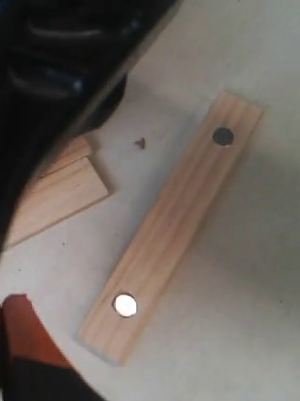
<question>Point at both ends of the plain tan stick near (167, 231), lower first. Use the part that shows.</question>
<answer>(98, 353) and (242, 99)</answer>
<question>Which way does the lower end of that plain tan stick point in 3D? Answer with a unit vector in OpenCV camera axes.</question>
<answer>(-0.45, 0.81, -0.39)</answer>
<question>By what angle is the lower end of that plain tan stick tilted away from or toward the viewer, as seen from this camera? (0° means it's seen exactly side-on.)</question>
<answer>22 degrees toward the viewer</answer>
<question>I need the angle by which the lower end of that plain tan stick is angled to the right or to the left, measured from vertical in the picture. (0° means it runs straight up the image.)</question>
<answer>30 degrees to the left</answer>
